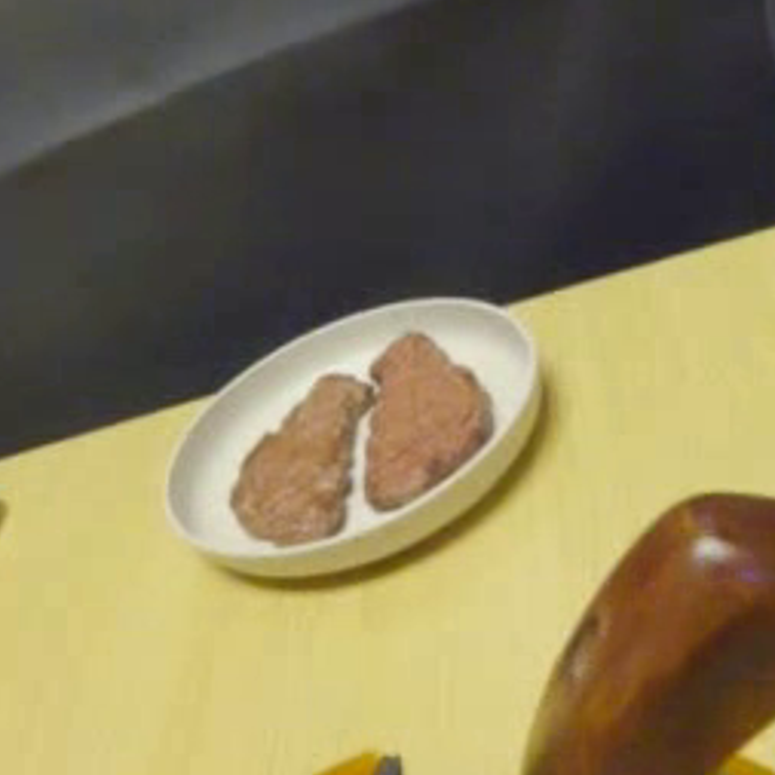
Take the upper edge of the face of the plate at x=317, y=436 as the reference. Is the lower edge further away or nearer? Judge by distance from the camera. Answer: Nearer
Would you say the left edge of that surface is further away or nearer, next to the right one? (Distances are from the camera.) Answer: Further away
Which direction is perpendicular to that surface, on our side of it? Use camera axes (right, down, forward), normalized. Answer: [-0.43, -0.74, -0.51]
